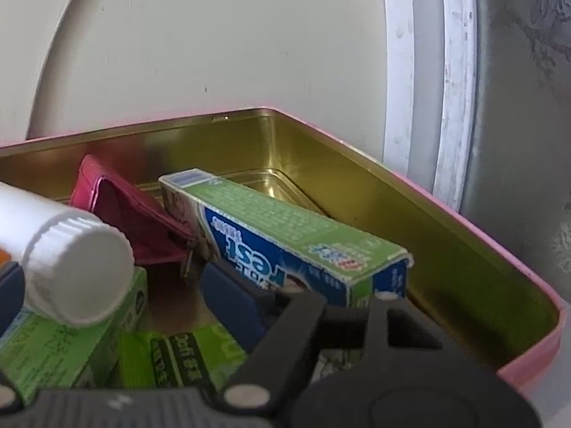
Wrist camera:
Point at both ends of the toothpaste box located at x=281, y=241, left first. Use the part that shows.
x=158, y=184 and x=403, y=298
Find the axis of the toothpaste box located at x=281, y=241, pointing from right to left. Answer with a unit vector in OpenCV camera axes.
(-0.57, -0.20, 0.80)
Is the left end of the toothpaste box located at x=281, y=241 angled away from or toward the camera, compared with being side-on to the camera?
Away.
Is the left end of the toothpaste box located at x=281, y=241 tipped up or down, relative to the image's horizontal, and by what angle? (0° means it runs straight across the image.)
Up by 25°.
